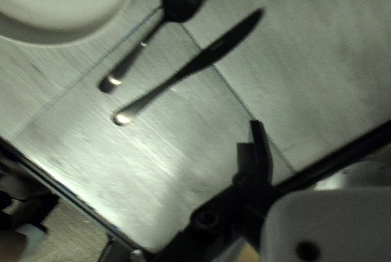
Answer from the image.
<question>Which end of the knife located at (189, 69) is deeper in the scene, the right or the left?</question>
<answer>Left.</answer>
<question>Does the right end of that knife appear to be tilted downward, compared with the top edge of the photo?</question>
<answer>No.</answer>
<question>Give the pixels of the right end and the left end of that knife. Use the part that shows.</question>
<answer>(266, 15) and (113, 122)</answer>
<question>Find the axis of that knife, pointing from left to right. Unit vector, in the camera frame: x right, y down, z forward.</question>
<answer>x=0.79, y=-0.50, z=-0.35</answer>
